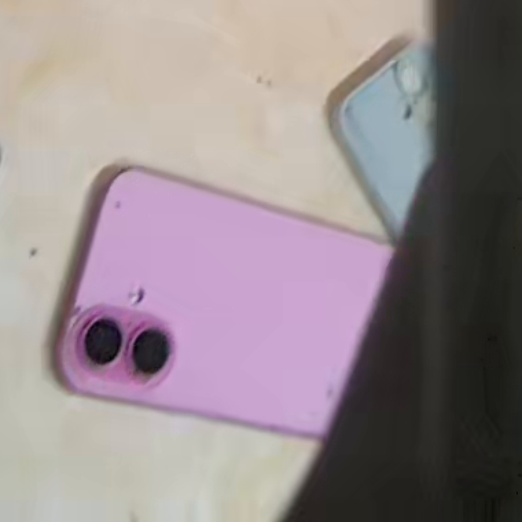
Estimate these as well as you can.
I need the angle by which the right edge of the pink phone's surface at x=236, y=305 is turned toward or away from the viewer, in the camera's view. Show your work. Normal (right, down, forward): [0.47, -0.24, -0.85]
Result: 28° away from the viewer
